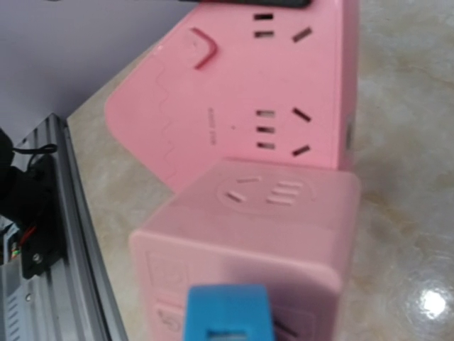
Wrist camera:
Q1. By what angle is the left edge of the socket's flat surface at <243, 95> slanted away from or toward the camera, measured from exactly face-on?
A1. 26 degrees away

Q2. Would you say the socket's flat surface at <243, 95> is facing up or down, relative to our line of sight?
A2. down

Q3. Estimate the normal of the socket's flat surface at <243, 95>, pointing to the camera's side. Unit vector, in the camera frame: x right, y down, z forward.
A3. x=-0.47, y=0.32, z=-0.82

